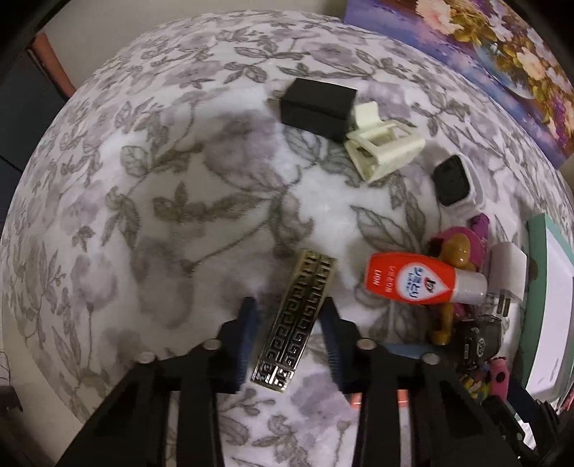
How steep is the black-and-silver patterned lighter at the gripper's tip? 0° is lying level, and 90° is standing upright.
2°
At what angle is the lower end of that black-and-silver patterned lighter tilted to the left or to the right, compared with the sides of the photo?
left by 21°
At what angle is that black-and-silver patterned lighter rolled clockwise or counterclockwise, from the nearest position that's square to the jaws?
CW by 23°
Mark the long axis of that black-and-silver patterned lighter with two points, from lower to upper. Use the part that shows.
(268,387) and (320,253)
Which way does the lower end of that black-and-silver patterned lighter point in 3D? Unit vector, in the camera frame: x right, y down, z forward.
[-0.35, 0.91, -0.23]
